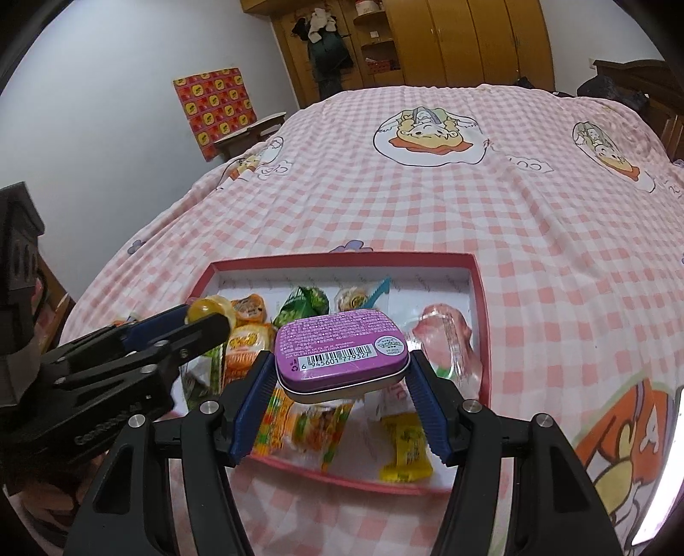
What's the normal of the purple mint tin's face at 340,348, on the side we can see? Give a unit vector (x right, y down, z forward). x=-0.06, y=-0.79, z=-0.61
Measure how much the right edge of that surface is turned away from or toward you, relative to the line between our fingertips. 4 degrees toward
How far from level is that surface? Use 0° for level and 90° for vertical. 11 degrees
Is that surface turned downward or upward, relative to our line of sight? up
